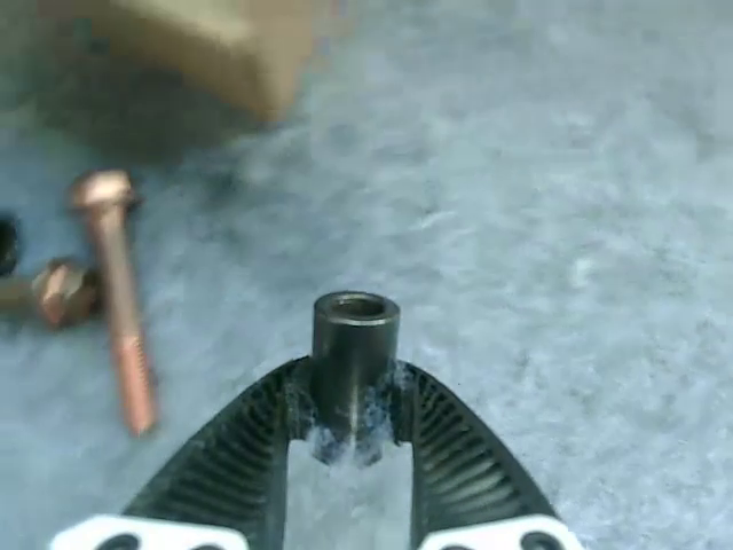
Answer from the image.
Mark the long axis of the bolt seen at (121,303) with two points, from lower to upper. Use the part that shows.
(144,434) and (98,171)
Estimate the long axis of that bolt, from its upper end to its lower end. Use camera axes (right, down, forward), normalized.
[0.14, 0.99, 0.06]
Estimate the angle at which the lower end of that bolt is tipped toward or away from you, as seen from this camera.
3° away from me
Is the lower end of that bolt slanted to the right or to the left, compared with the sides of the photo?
to the right
